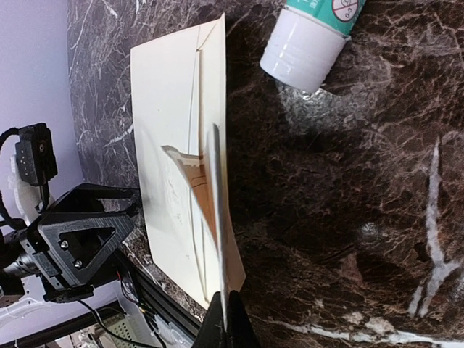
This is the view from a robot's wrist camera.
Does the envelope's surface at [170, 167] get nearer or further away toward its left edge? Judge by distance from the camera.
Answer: Further away
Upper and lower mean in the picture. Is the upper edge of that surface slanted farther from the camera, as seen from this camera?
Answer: No
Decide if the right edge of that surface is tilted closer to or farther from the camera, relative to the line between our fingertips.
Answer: Closer
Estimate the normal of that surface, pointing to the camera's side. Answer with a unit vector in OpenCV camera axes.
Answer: (-0.72, 0.22, -0.65)
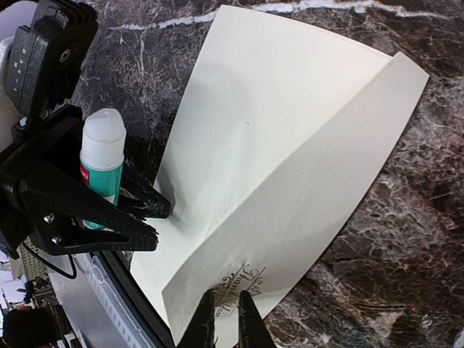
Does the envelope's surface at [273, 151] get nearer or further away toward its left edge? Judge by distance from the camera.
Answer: Further away
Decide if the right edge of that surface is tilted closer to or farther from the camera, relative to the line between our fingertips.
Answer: Closer
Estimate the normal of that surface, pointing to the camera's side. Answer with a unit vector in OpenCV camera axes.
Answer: (-0.61, 0.04, -0.79)
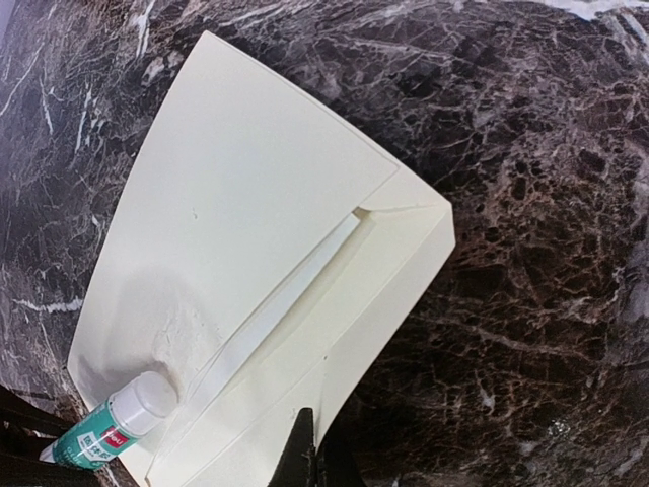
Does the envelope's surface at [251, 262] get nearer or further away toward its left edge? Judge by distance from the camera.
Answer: Further away
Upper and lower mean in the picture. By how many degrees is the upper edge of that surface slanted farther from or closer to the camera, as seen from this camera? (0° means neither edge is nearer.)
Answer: 5° closer
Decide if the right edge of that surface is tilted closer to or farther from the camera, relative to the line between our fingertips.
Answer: Closer
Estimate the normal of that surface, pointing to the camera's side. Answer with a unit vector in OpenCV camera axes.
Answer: (-0.43, 0.02, -0.90)
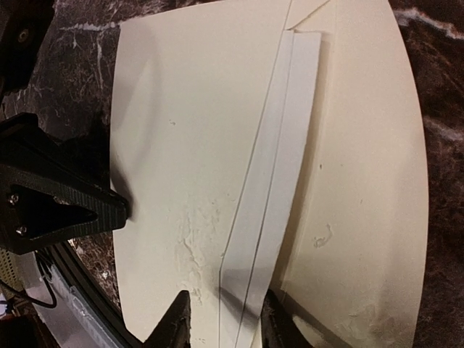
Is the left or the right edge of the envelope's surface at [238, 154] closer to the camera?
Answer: Right
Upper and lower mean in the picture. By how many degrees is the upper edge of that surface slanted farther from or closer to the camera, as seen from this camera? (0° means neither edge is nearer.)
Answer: 5° closer
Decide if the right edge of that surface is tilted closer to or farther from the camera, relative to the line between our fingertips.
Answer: Closer
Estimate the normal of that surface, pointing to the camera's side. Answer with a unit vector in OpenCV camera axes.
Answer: (-0.49, 0.15, -0.86)
